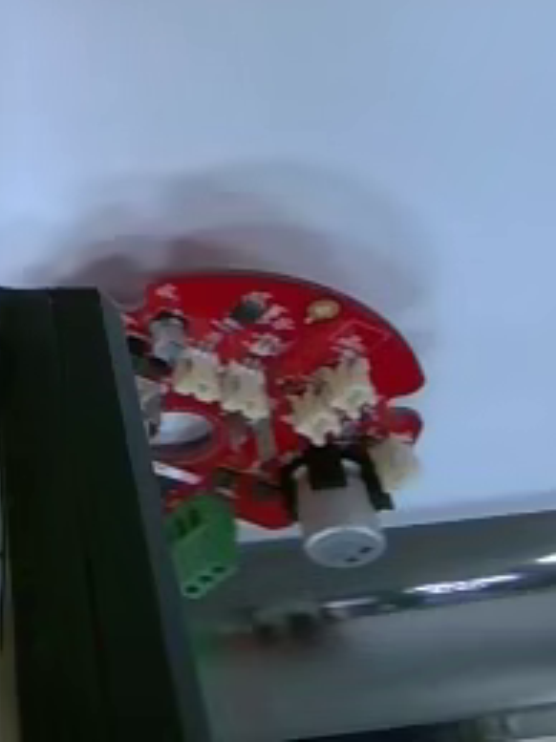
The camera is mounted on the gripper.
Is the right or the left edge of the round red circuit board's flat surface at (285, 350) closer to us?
left
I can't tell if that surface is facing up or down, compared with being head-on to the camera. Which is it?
down
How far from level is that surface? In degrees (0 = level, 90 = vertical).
9°
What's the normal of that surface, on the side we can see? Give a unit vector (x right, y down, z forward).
(0.18, 0.82, -0.55)
